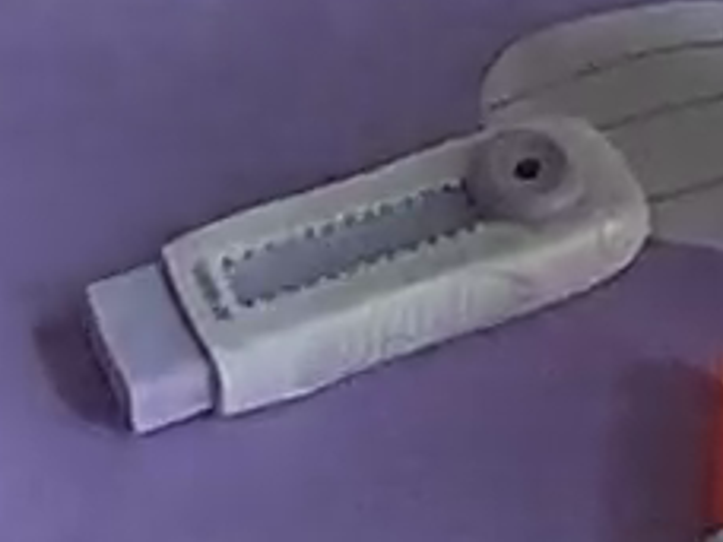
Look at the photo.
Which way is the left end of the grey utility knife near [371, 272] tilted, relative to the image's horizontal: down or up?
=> Down
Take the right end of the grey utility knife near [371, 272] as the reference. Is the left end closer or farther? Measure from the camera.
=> Closer
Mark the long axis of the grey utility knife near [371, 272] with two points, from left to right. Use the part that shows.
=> [107, 373] and [637, 172]
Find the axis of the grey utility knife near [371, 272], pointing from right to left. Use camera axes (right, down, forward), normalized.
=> x=-0.91, y=0.34, z=-0.24
